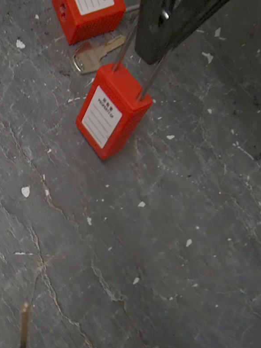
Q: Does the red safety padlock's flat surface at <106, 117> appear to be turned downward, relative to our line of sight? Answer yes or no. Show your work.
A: Normal (right, down, forward): x=-0.61, y=0.38, z=-0.69
Result: Yes
